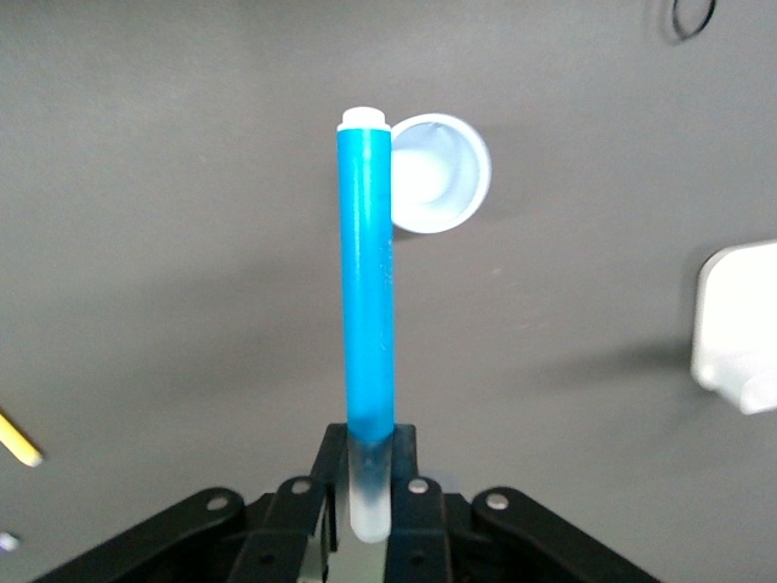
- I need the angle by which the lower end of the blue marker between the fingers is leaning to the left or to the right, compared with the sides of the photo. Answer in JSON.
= {"direction": "right", "degrees": 1}
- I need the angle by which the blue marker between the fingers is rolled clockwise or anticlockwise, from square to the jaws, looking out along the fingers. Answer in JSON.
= {"direction": "none", "degrees": 0}
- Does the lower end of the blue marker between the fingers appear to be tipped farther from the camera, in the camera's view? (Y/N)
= Y
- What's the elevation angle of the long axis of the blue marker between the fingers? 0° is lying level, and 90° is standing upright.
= 7°
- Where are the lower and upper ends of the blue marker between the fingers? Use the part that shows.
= (372, 541) and (364, 107)
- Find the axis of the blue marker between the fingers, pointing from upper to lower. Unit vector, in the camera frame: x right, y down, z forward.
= (0.01, 0.97, 0.22)
